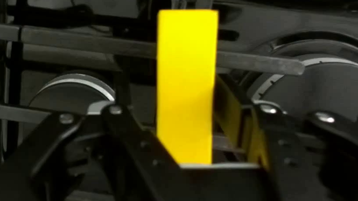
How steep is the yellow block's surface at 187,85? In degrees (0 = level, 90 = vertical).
2 deg
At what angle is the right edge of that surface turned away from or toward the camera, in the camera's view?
away from the camera by 7 deg
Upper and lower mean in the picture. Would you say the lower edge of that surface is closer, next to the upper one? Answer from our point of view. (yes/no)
no
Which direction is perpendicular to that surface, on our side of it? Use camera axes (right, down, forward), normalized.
x=0.10, y=0.26, z=-0.96
